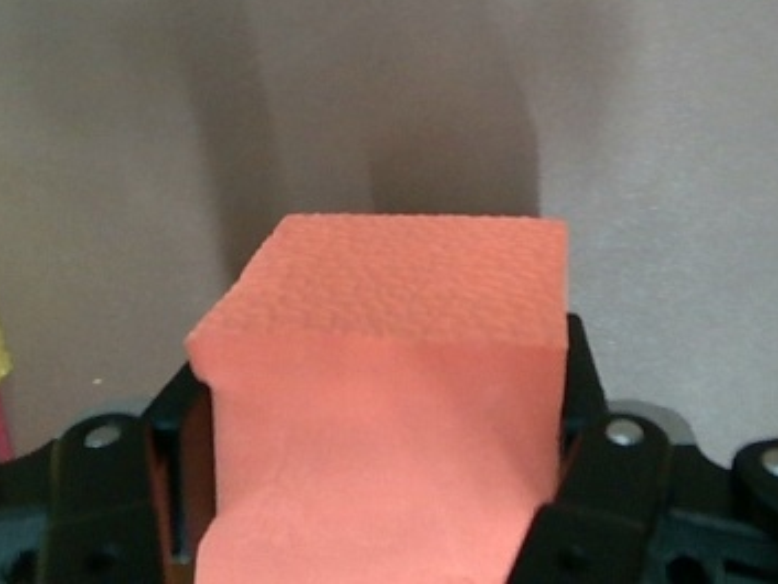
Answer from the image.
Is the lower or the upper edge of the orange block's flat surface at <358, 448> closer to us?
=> the upper edge
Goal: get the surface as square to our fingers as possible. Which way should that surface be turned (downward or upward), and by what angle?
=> turn it 4 degrees upward
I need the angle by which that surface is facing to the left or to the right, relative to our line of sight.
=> 13 degrees to the left
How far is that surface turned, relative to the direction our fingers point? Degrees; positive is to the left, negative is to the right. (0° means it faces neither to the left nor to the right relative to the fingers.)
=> 5
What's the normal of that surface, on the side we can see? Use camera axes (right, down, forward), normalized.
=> (-0.16, 0.40, -0.90)
